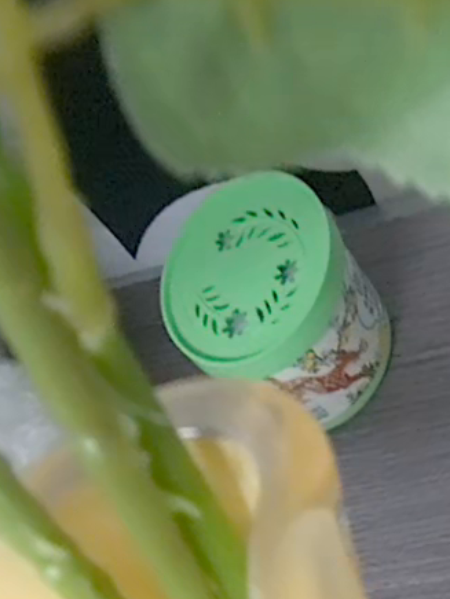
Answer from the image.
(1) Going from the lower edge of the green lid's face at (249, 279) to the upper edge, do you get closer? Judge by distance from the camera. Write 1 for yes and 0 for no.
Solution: 0
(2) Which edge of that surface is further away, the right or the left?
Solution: left
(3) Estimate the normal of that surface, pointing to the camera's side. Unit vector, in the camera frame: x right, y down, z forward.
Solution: (-0.56, -0.50, -0.67)
